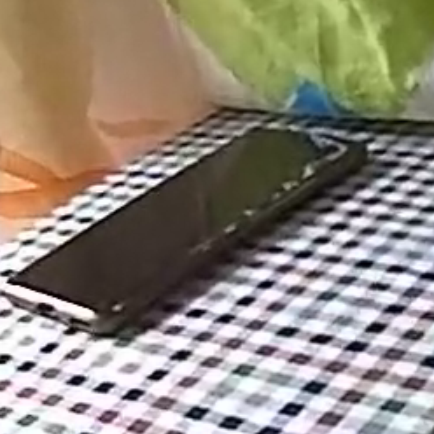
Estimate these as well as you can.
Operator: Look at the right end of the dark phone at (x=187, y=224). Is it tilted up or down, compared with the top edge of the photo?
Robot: Up
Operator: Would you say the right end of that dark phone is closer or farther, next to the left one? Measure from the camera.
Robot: Farther
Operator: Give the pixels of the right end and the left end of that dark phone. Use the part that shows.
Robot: (x=353, y=127) and (x=27, y=328)
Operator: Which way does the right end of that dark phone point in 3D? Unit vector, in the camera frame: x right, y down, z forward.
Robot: [0.74, -0.42, 0.53]
